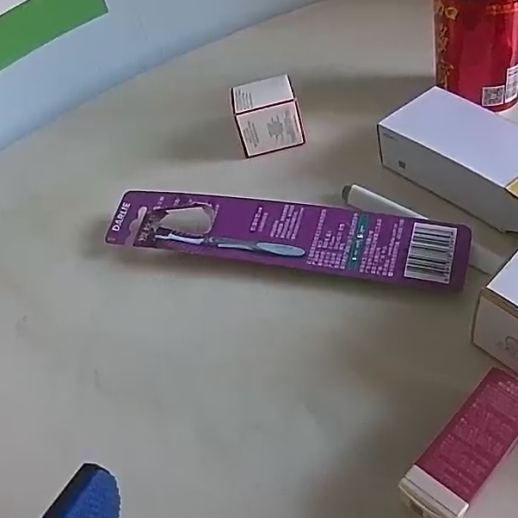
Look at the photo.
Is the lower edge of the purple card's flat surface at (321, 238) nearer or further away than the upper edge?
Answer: Nearer.
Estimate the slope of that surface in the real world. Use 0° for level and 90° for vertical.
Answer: 9°.
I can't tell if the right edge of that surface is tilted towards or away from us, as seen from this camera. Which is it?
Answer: Towards.
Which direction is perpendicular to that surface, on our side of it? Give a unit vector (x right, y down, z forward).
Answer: x=-0.27, y=-0.50, z=-0.83
